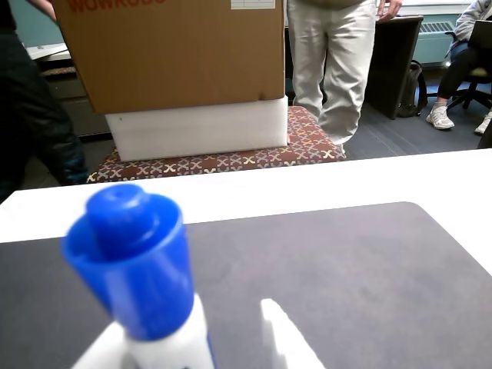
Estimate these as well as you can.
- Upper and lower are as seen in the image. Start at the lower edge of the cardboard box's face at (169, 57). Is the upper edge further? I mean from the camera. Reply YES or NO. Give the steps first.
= Normal (right, down, forward): (0.04, 0.56, -0.83)
Result: NO
